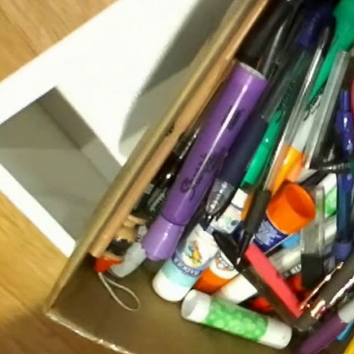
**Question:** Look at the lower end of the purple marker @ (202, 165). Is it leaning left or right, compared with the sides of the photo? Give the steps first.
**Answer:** Ends: lower (151, 259); upper (254, 69)
Result: Left.

